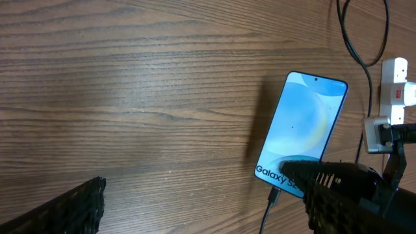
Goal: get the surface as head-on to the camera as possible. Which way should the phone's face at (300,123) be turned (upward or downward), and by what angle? turn it down by 2 degrees
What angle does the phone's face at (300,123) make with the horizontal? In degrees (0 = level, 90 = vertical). 52 degrees
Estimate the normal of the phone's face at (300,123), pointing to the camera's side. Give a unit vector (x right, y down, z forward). x=-0.45, y=-0.06, z=-0.89
